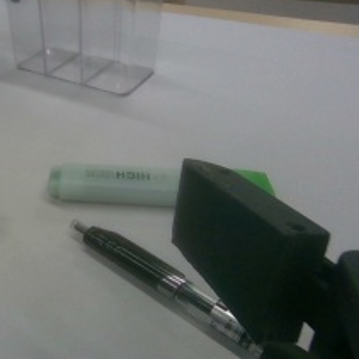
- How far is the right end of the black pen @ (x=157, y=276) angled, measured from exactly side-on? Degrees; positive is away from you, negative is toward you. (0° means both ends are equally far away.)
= -15
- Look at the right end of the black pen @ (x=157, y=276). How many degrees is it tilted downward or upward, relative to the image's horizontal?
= Down by 33 deg.
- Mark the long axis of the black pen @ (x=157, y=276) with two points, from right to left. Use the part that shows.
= (x=265, y=347) and (x=73, y=220)
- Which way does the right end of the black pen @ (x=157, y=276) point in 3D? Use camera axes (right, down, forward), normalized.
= x=0.86, y=0.42, z=-0.30
